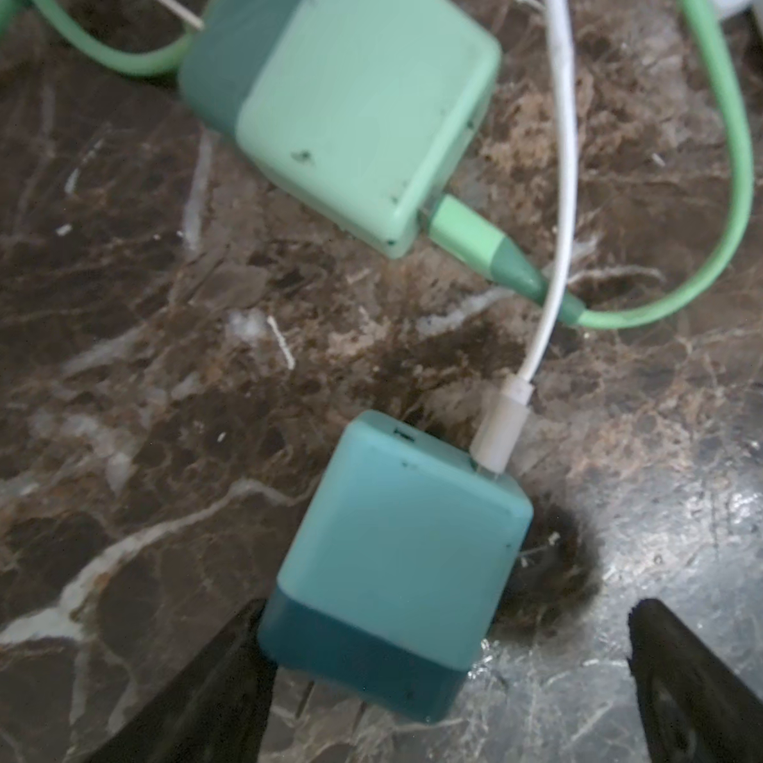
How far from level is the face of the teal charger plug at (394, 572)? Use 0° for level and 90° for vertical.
3 deg

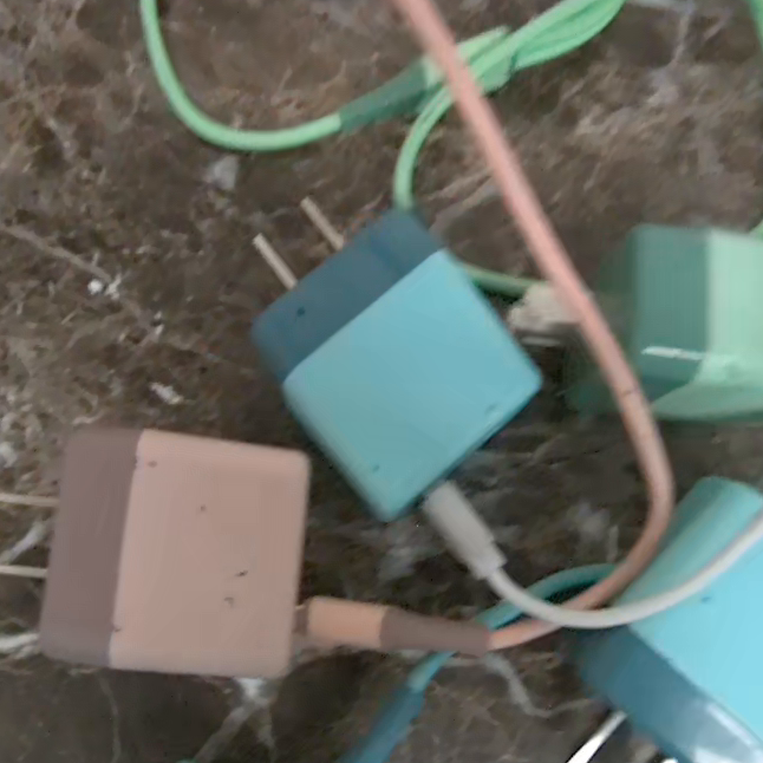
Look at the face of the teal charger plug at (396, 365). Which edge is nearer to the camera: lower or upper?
Lower

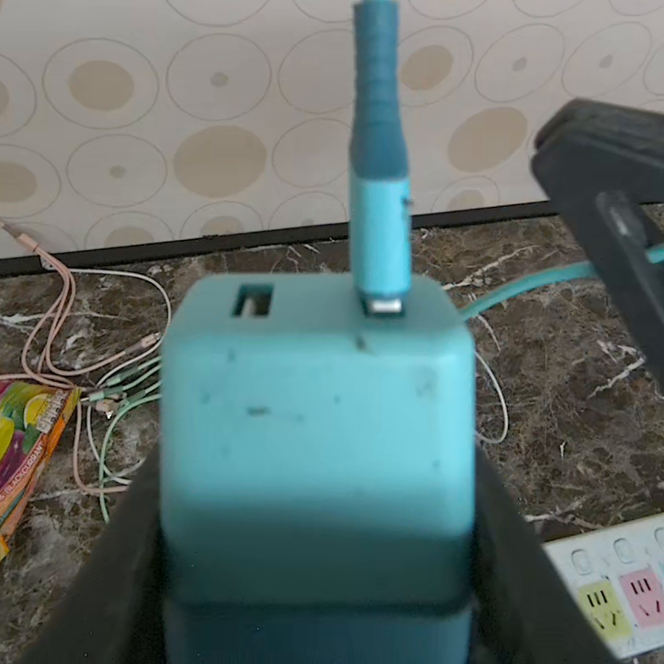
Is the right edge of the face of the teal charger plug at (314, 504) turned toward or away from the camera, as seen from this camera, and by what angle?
0 deg

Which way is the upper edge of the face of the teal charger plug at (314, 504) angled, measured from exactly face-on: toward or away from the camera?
Toward

